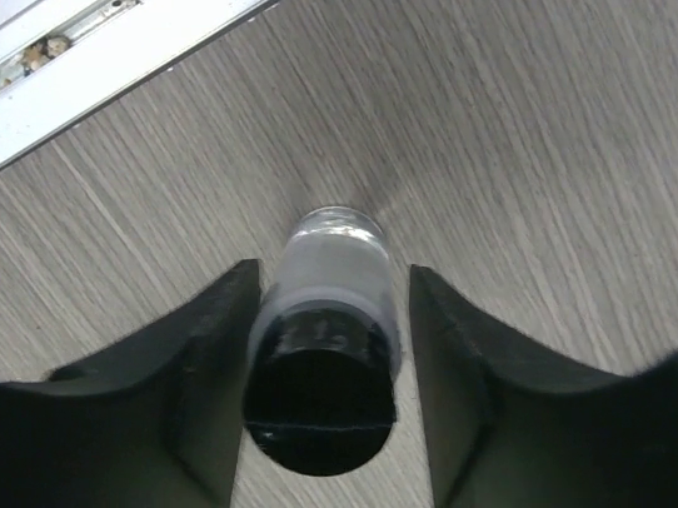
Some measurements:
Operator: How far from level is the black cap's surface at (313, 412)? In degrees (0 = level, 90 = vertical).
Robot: 4 degrees
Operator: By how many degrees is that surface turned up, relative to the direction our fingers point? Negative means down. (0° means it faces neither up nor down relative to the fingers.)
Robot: 39
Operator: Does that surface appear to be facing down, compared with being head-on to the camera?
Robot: yes
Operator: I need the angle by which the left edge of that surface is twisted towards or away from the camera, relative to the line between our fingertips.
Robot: 2 degrees away from the camera
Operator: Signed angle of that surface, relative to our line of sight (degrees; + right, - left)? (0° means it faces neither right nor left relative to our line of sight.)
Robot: -6
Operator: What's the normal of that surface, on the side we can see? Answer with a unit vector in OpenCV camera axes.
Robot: (-0.04, 0.26, -0.96)
